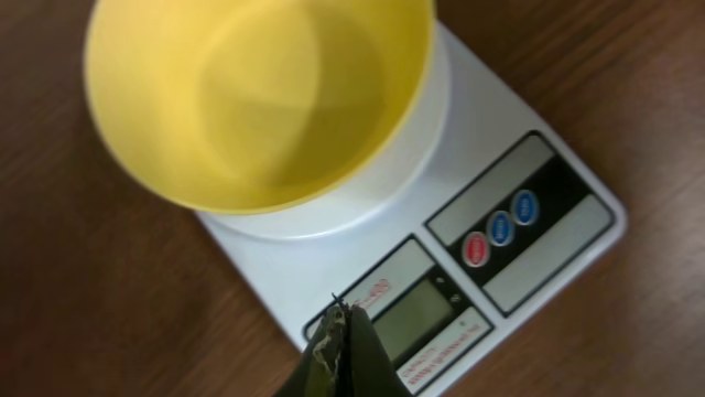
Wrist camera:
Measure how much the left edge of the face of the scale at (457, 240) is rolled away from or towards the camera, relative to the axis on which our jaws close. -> away from the camera by 3 degrees
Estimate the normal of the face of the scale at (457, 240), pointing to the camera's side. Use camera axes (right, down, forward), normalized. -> (-0.06, -0.07, -1.00)
